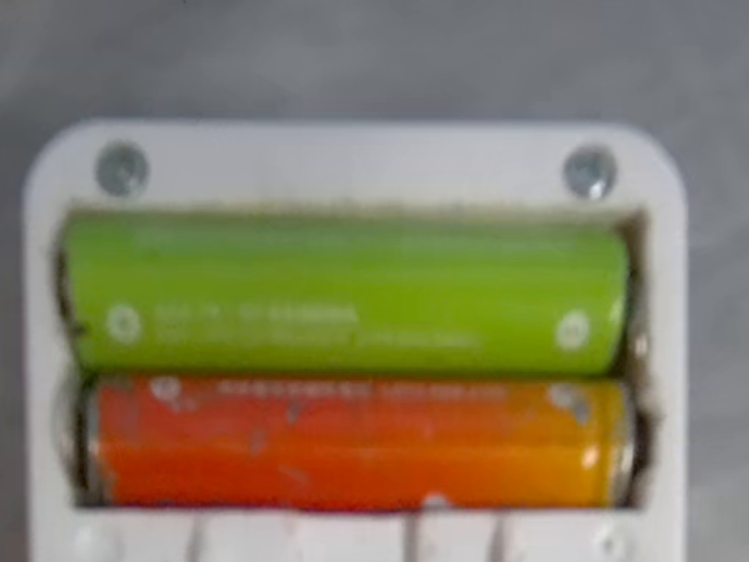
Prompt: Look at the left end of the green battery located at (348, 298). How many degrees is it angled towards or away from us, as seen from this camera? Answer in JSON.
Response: {"direction": "towards", "degrees": 5}

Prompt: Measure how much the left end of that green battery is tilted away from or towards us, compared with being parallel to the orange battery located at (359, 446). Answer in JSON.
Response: {"direction": "towards", "degrees": 2}

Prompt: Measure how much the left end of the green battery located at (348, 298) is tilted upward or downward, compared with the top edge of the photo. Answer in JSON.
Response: {"direction": "none", "degrees": 0}

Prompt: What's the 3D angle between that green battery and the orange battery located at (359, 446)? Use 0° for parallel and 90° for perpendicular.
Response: 2 degrees

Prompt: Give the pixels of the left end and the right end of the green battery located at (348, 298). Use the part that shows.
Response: (62, 299) and (630, 298)

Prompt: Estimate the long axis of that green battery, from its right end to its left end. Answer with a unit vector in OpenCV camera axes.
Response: x=-0.99, y=0.00, z=-0.11

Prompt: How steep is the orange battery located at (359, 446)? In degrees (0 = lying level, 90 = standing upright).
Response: 8 degrees

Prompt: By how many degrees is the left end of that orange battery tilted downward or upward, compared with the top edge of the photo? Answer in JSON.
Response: {"direction": "none", "degrees": 0}

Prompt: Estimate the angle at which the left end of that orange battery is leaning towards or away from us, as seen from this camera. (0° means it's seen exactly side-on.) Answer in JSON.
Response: {"direction": "towards", "degrees": 3}

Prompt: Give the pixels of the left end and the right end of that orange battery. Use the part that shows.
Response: (82, 444) and (635, 448)

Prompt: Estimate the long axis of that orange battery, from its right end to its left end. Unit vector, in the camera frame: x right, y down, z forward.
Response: x=-1.00, y=-0.01, z=-0.07

